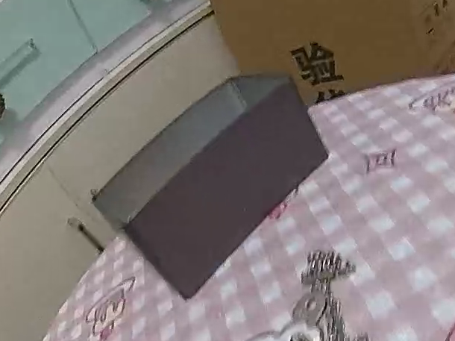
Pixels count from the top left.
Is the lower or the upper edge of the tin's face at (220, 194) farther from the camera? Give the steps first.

Normal (right, down, forward): [0.47, 0.14, -0.87]
Result: lower

